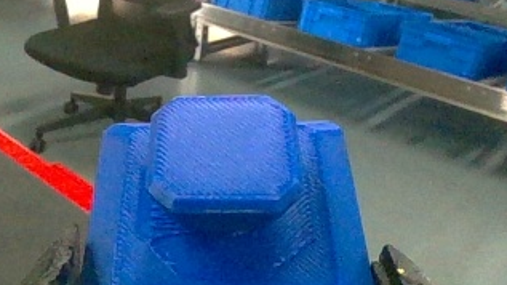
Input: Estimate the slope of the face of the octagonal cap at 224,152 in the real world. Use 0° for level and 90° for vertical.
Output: 26 deg.
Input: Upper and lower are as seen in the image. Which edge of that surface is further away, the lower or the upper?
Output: The upper edge.
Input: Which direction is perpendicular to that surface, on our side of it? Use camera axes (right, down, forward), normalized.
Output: x=0.02, y=-0.64, z=-0.77
